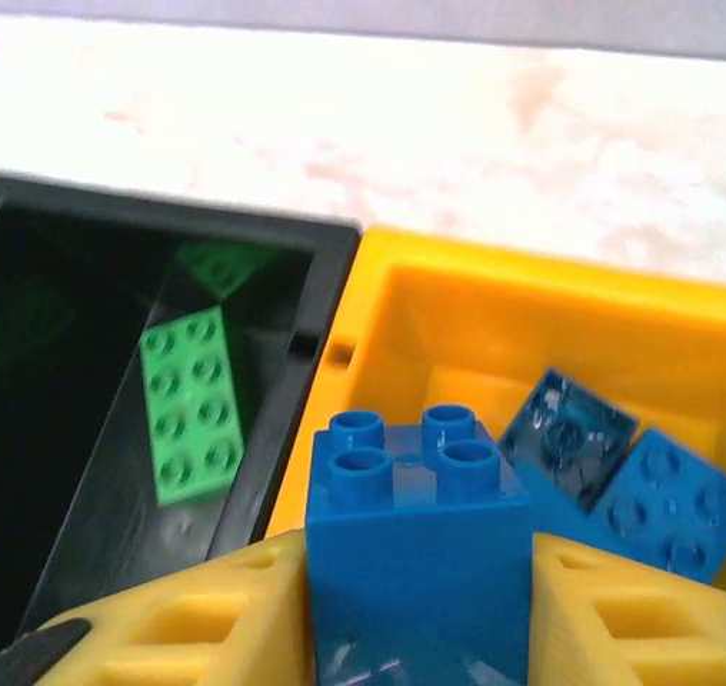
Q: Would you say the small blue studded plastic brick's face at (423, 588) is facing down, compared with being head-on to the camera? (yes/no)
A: yes
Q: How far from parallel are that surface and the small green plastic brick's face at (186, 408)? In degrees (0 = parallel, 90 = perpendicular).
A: 36°
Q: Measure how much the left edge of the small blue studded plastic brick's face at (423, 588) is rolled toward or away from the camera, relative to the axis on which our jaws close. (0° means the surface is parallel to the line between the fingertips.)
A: toward the camera by 6°
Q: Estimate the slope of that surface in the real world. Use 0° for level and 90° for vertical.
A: 37°
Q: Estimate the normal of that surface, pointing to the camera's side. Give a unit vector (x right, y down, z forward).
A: [0.01, 0.24, -0.97]
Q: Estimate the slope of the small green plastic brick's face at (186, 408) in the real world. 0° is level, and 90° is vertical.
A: 2°
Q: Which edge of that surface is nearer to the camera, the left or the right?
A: the right edge
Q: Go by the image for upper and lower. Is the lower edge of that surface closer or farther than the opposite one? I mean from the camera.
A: closer
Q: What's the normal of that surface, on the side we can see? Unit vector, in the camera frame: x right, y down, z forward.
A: [-0.21, -0.33, -0.92]
